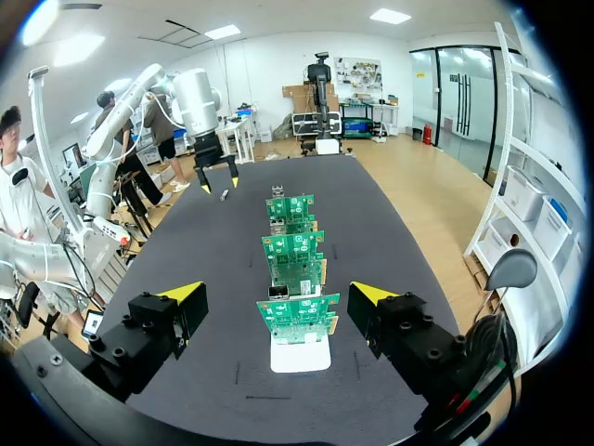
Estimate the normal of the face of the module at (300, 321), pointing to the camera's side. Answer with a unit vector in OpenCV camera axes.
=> [0.07, 0.60, -0.80]
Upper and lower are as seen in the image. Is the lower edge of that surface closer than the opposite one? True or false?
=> false
